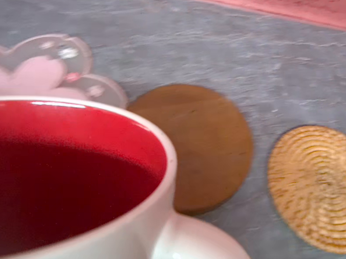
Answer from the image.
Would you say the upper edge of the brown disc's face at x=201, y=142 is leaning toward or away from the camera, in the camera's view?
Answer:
away from the camera
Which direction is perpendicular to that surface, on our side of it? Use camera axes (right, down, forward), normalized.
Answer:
[0.04, -0.55, -0.83]
